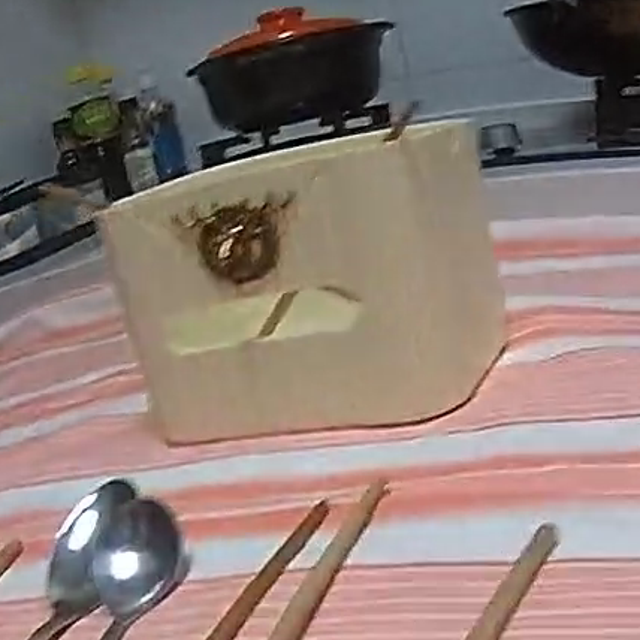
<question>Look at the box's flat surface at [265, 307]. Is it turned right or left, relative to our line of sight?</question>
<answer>Left.</answer>
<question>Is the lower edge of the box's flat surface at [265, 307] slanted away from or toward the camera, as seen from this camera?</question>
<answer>Away.</answer>
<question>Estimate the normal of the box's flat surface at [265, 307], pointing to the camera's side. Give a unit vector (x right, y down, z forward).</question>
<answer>(-0.36, 0.31, -0.88)</answer>
